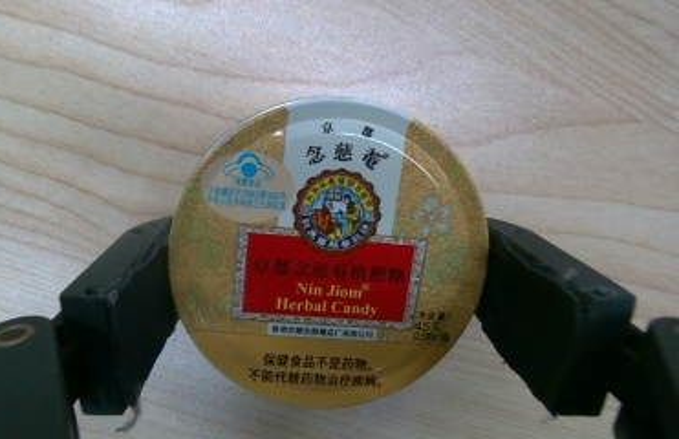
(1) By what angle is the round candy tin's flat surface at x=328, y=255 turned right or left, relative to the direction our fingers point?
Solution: 2 deg right
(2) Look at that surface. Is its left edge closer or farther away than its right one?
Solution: Closer
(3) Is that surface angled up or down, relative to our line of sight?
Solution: Down
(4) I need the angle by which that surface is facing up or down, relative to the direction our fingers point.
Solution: 6 deg up
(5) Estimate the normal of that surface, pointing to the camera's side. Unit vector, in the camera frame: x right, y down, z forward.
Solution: x=0.17, y=0.21, z=-0.96
